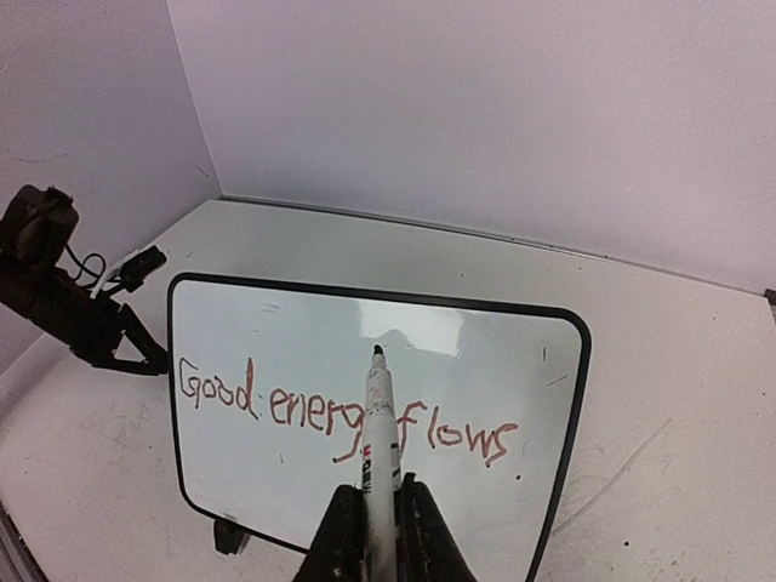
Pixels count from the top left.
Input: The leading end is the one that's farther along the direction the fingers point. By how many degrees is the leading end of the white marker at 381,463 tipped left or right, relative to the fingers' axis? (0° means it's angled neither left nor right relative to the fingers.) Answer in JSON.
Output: {"direction": "none", "degrees": 0}
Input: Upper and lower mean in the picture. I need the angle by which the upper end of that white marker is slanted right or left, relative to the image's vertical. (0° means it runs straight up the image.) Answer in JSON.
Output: {"direction": "none", "degrees": 0}
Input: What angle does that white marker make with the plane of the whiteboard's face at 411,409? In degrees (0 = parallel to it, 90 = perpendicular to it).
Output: 69°
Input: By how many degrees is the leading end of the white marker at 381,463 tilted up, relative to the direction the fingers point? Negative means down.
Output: -5
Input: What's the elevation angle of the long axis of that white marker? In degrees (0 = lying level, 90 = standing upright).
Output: 18°
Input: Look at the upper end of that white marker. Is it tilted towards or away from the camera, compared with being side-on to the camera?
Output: away
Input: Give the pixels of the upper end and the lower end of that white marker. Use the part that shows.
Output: 381,346 and 381,581
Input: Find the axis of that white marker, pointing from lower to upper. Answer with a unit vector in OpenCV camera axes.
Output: x=-0.01, y=-0.36, z=0.93
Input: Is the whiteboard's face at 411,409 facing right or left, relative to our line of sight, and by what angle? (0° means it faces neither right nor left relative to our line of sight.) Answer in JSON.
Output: {"direction": "left", "degrees": 13}
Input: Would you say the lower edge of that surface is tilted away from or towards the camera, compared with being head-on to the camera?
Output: away
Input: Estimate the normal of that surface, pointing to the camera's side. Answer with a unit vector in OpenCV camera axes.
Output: x=-0.26, y=0.13, z=-0.96
